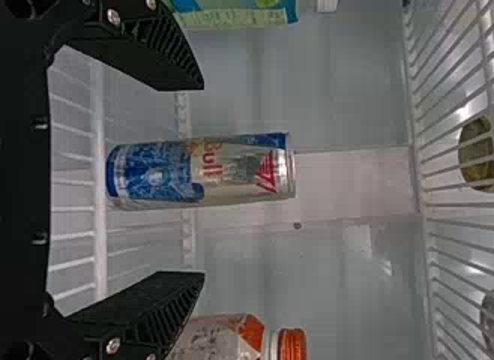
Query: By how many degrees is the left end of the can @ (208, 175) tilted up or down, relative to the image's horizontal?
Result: Down by 3°
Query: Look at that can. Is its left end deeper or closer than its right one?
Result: Deeper
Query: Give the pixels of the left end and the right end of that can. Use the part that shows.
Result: (106, 180) and (294, 171)
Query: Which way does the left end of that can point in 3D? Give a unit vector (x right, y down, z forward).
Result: (-0.98, 0.05, 0.22)
